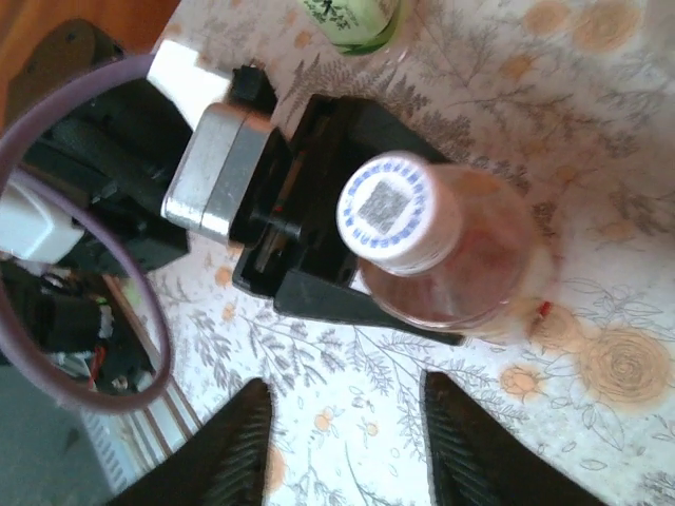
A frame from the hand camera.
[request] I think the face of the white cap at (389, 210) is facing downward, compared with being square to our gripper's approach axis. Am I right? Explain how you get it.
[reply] Normal (right, down, forward): [-0.46, -0.18, -0.87]
Fingers: [0.01, -0.44, 0.90]
Result: no
